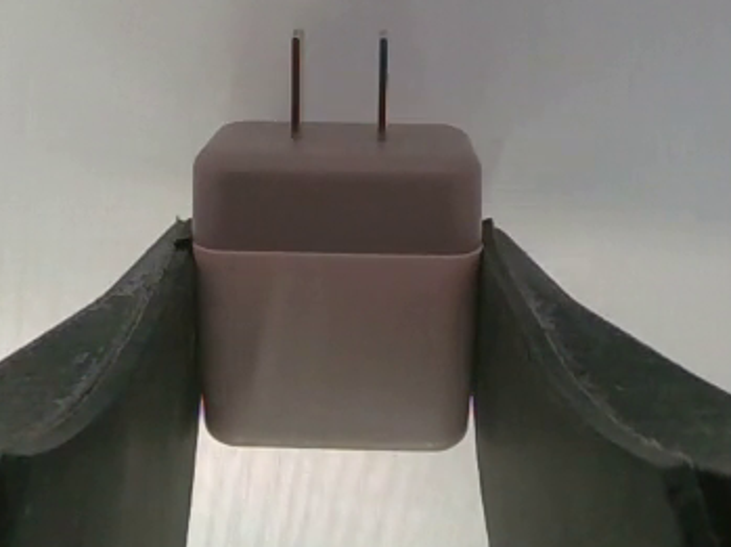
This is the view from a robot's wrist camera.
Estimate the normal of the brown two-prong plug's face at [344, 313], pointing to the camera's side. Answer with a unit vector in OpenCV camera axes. [0.00, 0.37, -0.93]
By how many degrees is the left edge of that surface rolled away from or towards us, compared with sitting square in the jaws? Away by 1 deg
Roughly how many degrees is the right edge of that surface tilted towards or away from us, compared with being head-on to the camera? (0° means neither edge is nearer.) Towards by 2 deg
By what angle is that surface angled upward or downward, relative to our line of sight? Down by 24 deg
